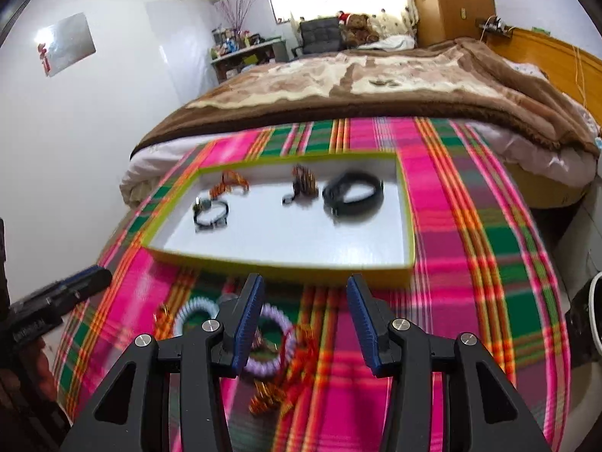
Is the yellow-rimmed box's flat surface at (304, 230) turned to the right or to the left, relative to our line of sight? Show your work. Normal (right, down, forward): (-0.22, -0.66, -0.72)
Result: Left.
